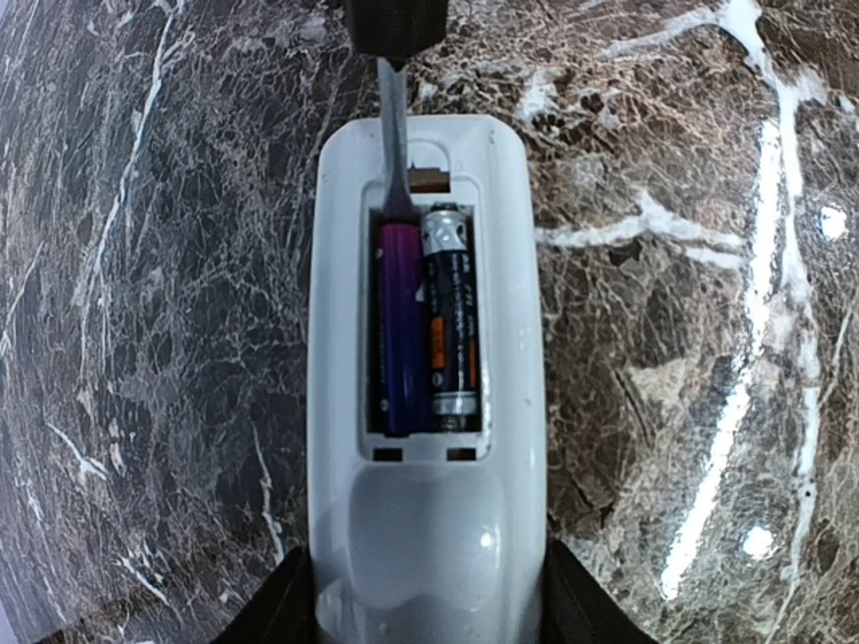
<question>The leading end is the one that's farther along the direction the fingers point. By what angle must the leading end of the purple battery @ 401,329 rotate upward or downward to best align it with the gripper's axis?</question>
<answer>turn it downward by 56 deg</answer>
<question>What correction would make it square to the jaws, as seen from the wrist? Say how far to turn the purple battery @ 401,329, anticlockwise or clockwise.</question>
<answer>turn it clockwise by 2 deg</answer>
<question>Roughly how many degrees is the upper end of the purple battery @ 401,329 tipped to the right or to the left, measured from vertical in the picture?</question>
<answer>to the left by 2 deg</answer>
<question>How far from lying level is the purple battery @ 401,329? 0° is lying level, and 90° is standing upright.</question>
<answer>12 deg</answer>
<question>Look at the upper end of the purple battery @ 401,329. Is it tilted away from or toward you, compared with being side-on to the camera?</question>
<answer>away from me</answer>
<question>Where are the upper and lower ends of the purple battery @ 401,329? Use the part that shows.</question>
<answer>397,223 and 406,435</answer>
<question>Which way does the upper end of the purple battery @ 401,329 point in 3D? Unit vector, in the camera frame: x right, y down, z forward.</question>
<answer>[-0.05, -0.98, 0.18]</answer>
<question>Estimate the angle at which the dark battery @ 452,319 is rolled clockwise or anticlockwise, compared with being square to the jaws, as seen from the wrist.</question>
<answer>anticlockwise by 3 deg</answer>
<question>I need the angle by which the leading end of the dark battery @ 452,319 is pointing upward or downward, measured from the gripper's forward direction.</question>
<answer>upward by 56 deg</answer>
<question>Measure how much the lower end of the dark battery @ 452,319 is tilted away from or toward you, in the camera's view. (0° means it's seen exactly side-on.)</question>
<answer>toward me by 11 deg</answer>
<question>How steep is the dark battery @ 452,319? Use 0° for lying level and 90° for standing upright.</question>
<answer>12 deg</answer>
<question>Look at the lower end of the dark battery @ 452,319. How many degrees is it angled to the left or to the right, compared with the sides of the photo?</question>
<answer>to the right by 4 deg</answer>
